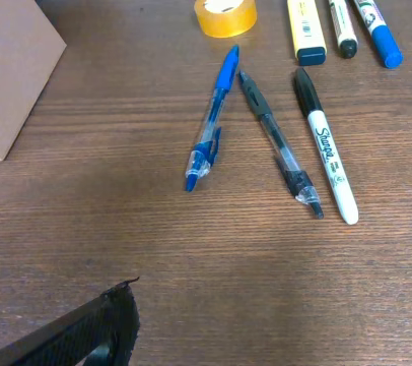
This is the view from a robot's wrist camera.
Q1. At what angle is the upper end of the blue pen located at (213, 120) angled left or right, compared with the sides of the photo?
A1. 16° right

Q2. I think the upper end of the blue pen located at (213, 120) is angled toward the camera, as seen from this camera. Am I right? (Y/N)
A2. N

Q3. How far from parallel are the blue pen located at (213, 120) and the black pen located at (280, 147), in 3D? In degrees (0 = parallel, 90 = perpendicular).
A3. 29°

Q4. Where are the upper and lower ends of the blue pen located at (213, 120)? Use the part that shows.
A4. (234, 44) and (192, 192)

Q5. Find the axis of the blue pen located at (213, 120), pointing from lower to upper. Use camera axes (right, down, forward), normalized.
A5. [0.22, -0.87, 0.45]

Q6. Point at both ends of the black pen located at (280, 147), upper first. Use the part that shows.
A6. (241, 70) and (318, 220)

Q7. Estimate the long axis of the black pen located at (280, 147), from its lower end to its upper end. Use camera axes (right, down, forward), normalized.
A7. [-0.25, -0.78, 0.58]

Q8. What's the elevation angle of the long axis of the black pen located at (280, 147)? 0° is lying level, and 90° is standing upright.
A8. 0°

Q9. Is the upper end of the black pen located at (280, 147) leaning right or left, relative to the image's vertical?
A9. Left

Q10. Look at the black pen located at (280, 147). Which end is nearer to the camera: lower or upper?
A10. Lower

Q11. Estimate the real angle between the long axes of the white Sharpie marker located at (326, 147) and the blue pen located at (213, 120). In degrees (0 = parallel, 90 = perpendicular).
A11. 19°

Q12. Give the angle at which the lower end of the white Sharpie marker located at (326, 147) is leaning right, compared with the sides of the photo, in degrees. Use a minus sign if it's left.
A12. 20

